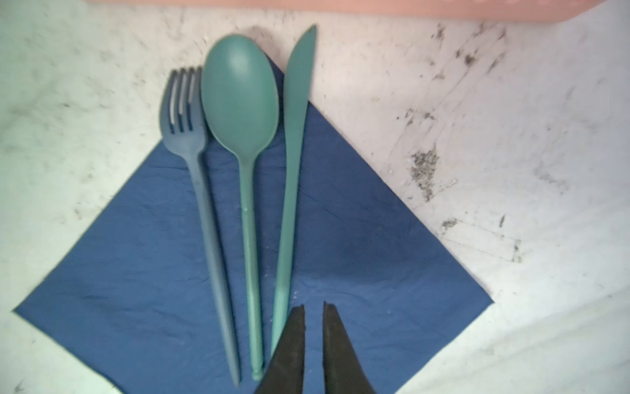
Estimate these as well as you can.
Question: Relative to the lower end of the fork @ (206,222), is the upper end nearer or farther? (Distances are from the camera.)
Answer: Nearer.

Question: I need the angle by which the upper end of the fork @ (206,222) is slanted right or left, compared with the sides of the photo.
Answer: Left by 12 degrees.

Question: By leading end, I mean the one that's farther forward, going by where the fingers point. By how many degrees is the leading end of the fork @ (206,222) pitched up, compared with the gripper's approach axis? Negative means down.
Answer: 72

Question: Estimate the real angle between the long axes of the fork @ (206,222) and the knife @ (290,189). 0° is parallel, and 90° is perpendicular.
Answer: 14 degrees.

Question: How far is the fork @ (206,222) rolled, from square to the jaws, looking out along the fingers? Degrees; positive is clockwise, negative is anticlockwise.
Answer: -8

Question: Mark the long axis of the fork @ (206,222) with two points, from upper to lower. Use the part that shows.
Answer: (173,66) and (239,383)

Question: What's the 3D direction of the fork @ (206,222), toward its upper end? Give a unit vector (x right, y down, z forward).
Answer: x=-0.13, y=-0.97, z=-0.19

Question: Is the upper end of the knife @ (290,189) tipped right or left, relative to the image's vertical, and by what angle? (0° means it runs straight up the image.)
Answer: Right by 4 degrees.

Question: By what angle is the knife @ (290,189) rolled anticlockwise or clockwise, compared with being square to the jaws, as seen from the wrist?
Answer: Clockwise by 5 degrees.

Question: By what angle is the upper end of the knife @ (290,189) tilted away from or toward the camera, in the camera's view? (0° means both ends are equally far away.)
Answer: Toward by 6 degrees.

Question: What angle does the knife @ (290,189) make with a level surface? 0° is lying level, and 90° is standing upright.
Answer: 0 degrees.

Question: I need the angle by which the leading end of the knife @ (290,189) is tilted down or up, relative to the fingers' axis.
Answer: Up by 68 degrees.

